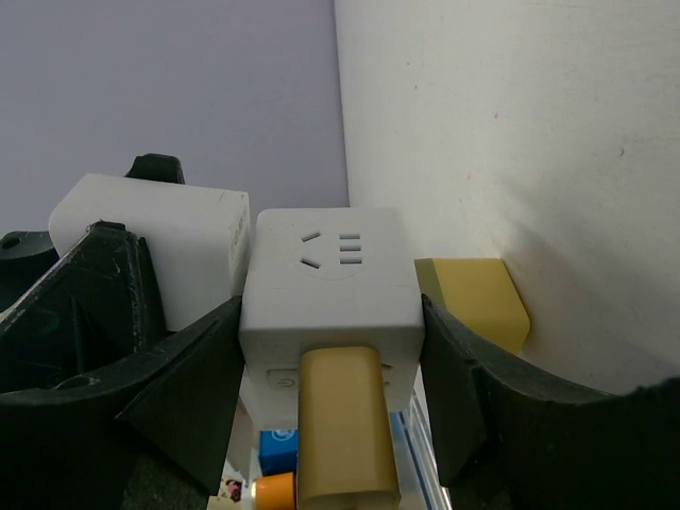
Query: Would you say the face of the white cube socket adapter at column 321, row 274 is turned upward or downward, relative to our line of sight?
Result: Up.
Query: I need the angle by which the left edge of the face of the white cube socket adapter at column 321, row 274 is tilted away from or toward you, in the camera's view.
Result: 3 degrees away.
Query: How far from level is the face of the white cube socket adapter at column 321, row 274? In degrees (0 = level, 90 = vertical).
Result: 88 degrees.
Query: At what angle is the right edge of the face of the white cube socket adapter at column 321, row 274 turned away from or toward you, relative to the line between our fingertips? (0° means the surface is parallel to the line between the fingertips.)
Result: 1 degree away.
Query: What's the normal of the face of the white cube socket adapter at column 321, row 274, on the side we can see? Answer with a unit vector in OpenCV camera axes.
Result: (0.00, -0.69, -0.73)
